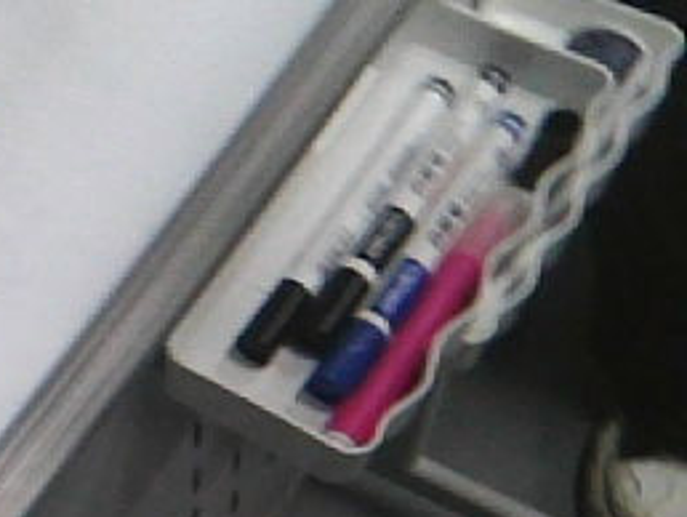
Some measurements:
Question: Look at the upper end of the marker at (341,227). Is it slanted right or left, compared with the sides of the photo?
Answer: Right

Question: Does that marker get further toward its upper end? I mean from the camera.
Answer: Yes

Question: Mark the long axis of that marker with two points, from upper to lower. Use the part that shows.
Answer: (447,80) and (244,360)

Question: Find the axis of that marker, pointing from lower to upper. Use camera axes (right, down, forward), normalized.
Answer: x=0.45, y=-0.68, z=0.57

